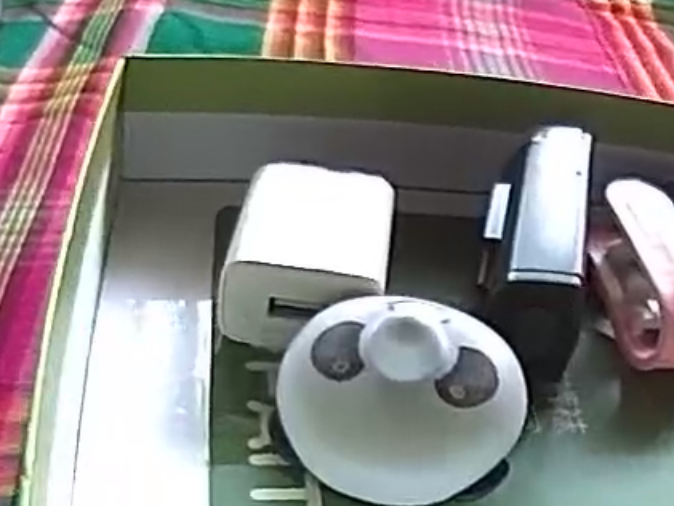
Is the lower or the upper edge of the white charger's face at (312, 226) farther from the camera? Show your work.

Normal (right, down, forward): [0.14, -0.81, -0.57]
Result: The upper edge.

